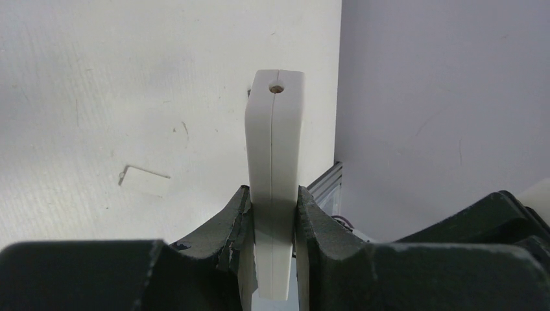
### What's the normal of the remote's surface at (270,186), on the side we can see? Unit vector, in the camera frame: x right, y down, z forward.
[-0.07, 0.61, -0.79]

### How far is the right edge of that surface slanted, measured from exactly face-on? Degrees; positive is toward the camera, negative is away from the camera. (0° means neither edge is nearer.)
6

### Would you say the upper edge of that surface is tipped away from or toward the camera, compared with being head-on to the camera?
toward the camera

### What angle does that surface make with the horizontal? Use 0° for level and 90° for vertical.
61°

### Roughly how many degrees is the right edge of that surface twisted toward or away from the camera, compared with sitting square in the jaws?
3° toward the camera

